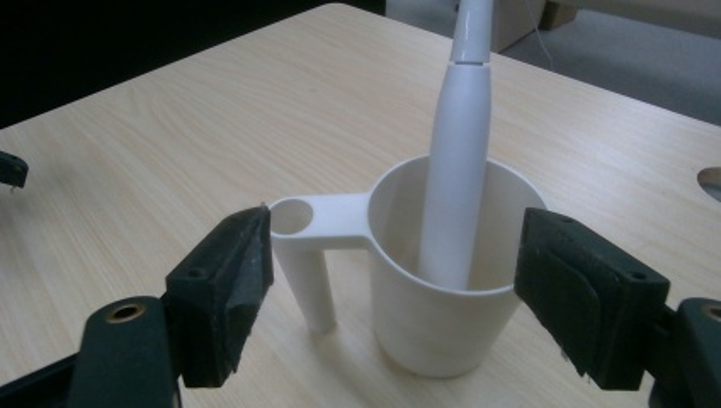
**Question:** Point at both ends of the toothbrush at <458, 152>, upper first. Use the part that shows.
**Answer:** <480, 0> and <438, 286>

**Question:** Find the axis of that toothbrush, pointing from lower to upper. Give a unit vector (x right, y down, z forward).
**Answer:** [0.06, -0.95, -0.32]

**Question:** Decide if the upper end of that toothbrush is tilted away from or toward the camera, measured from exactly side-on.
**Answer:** toward

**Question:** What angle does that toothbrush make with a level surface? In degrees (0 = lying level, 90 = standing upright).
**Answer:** 61°

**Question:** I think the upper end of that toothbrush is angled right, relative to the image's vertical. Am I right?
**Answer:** yes

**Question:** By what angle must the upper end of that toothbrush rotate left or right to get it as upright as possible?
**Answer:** turn it 4° right

